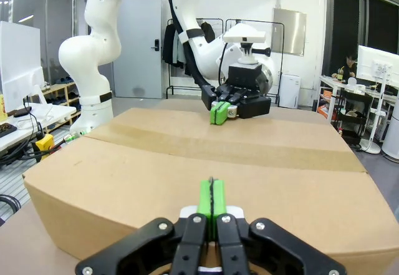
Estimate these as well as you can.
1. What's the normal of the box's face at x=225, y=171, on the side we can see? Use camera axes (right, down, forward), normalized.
x=0.02, y=-0.91, z=-0.42
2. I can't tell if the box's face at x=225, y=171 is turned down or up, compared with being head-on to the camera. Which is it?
up
